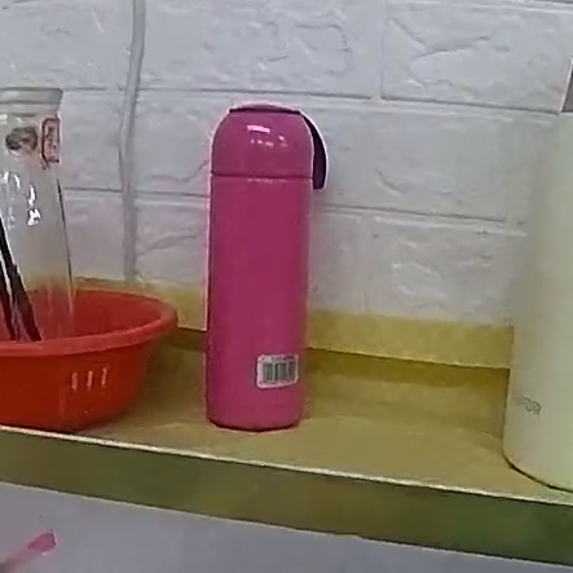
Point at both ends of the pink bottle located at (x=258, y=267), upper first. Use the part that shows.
(x=266, y=105) and (x=253, y=429)
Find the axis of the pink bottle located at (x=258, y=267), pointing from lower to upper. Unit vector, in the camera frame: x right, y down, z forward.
x=0.04, y=-0.99, z=-0.12
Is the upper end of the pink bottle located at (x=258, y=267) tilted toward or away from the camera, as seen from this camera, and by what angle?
toward by 6 degrees
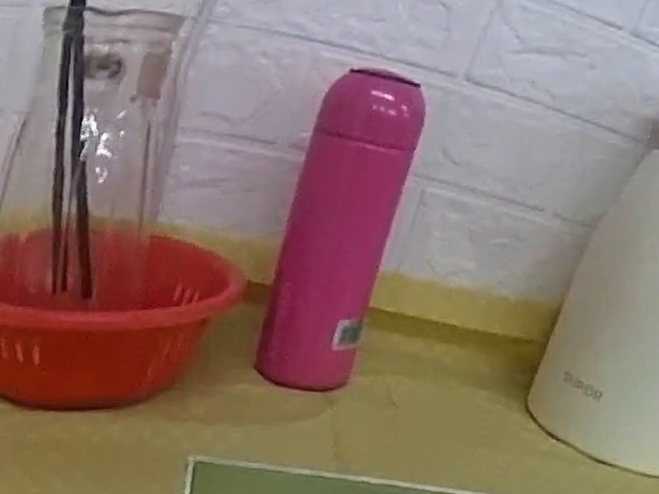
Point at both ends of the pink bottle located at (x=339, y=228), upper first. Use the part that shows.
(x=386, y=72) and (x=301, y=388)
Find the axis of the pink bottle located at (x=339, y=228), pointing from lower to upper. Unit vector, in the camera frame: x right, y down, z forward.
x=0.21, y=-0.96, z=-0.18
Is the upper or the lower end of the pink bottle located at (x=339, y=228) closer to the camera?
upper
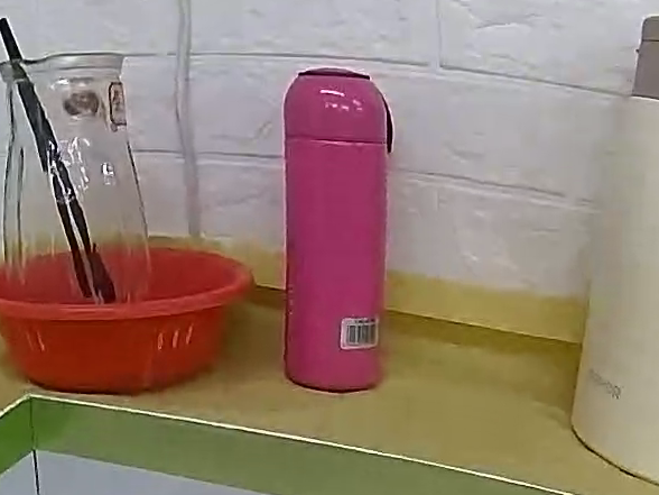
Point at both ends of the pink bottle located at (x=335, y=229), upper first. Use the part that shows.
(x=333, y=69) and (x=329, y=390)
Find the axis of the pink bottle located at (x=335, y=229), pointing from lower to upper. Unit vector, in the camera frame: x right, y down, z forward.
x=0.04, y=-0.99, z=-0.13
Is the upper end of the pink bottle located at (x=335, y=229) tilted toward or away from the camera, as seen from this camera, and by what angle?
toward by 6 degrees
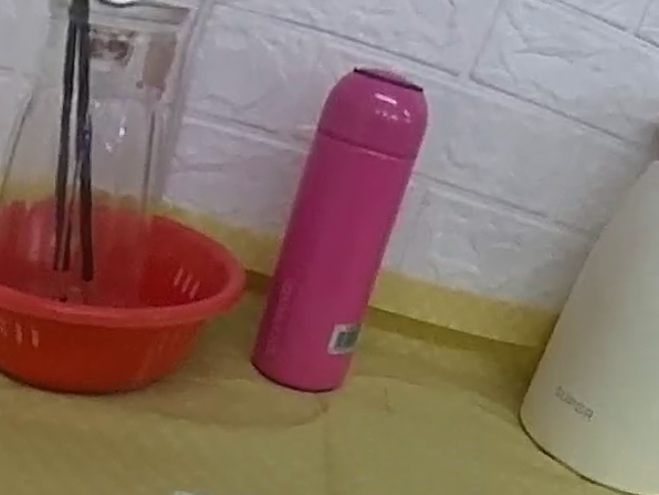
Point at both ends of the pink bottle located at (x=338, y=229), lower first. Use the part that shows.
(x=296, y=388) and (x=386, y=72)
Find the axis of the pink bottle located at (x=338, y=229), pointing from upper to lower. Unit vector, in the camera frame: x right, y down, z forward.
x=-0.25, y=0.94, z=0.24
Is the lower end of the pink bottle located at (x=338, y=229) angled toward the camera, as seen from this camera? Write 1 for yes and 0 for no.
0
